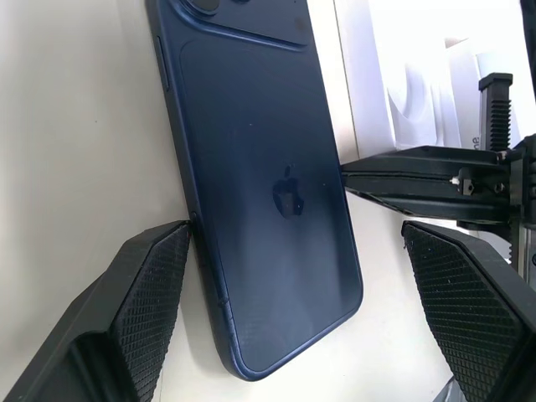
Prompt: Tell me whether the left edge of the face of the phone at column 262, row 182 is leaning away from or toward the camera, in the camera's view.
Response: toward

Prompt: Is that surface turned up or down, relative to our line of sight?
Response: up

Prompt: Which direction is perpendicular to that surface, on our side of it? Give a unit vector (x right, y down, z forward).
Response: x=0.67, y=-0.12, z=-0.73

